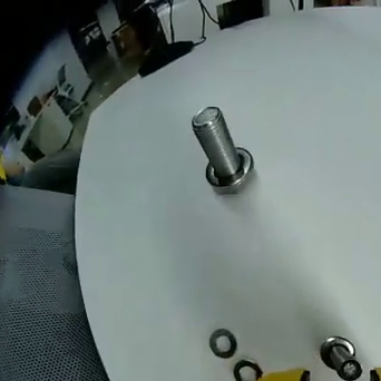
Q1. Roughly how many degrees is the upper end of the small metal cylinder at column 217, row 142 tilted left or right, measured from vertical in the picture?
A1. Left by 23 degrees.

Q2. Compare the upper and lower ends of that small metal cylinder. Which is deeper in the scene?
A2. Lower.

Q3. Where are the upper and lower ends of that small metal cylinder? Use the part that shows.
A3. column 203, row 109 and column 231, row 176

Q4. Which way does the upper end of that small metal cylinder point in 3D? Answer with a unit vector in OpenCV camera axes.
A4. (-0.44, -0.56, -0.70)

